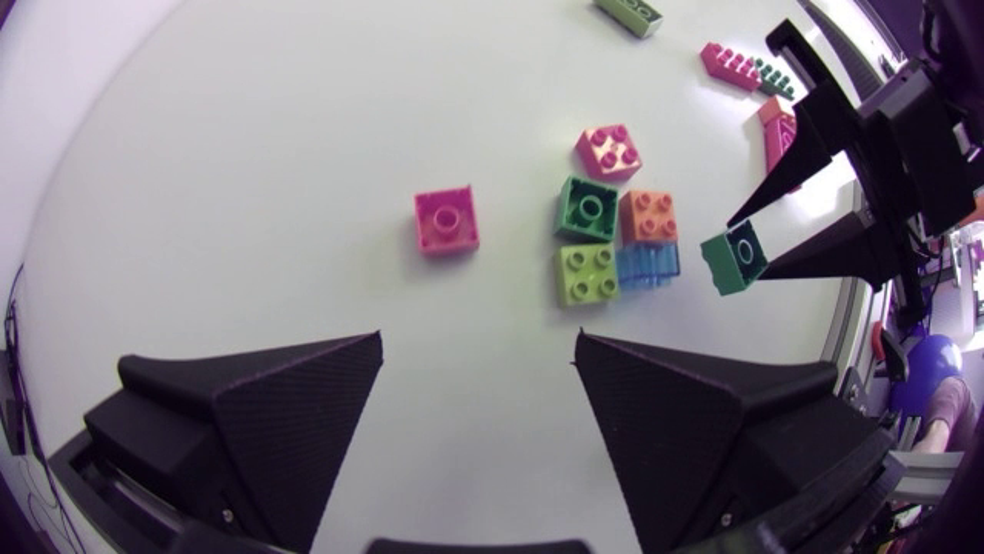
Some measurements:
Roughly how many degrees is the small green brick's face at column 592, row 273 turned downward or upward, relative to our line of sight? 9° up
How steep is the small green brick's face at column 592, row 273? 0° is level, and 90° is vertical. 2°
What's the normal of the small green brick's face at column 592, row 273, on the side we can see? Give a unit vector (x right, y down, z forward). x=0.05, y=-0.14, z=-0.99
